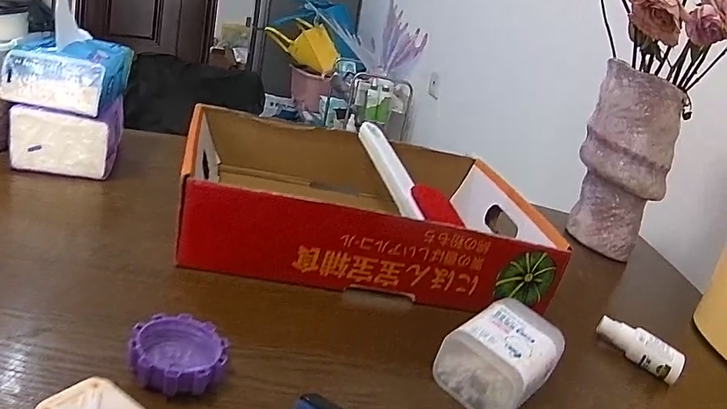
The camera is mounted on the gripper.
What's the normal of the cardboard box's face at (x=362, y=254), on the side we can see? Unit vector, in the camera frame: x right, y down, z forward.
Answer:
[0.20, 0.43, -0.88]
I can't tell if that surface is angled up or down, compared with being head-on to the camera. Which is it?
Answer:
down
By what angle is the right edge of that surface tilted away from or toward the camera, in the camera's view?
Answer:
13° away from the camera
